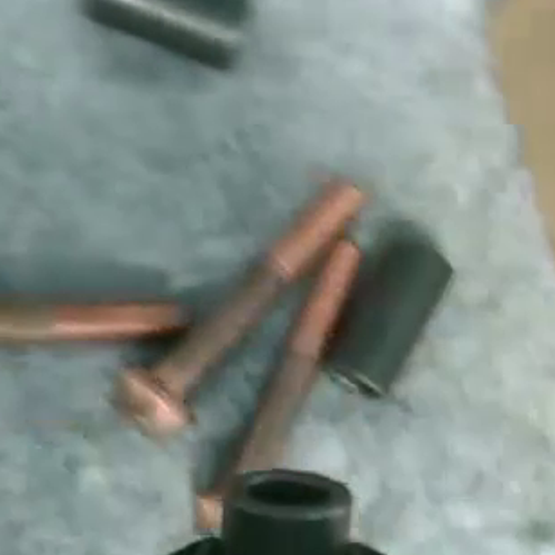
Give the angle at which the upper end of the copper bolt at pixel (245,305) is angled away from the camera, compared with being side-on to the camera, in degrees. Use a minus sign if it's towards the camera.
18
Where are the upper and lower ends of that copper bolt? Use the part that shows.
(356,187) and (135,422)
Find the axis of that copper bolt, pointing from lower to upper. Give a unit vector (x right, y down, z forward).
[0.65, -0.68, 0.34]
